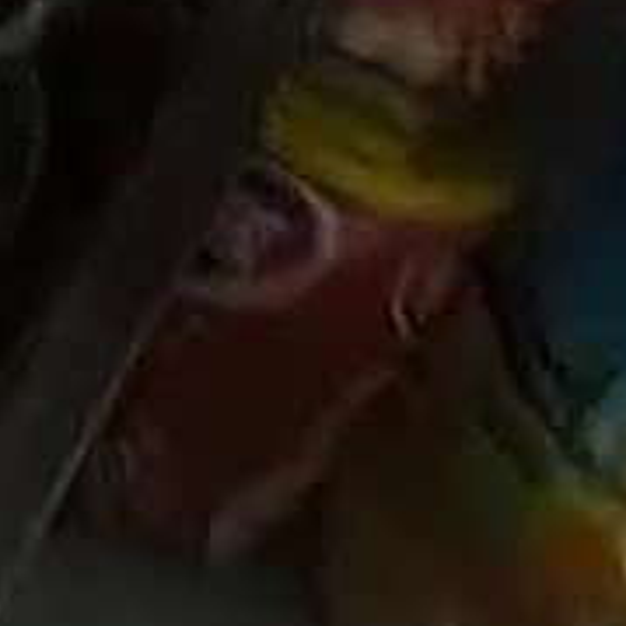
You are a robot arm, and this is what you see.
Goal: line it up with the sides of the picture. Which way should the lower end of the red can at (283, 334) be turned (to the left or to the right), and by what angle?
Turn it 31 deg right.
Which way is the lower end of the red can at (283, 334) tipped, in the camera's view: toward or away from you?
Away.
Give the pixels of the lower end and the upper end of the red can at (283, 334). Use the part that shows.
(149, 554) and (416, 115)
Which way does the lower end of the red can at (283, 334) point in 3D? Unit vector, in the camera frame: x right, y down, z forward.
[-0.44, 0.73, 0.52]
